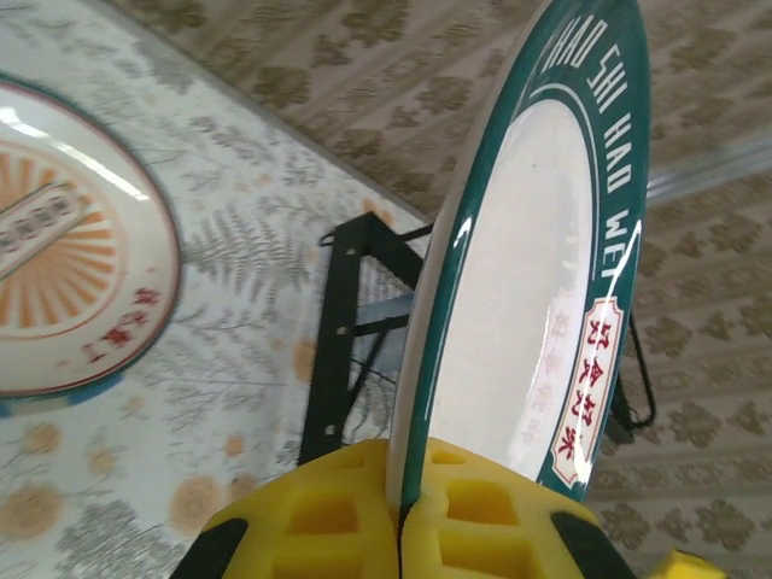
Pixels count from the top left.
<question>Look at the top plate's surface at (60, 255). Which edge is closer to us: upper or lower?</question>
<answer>The lower edge</answer>
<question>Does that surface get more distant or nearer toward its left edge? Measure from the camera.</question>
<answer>Nearer</answer>
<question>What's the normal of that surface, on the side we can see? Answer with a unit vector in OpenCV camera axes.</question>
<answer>[0.80, -0.26, -0.54]</answer>
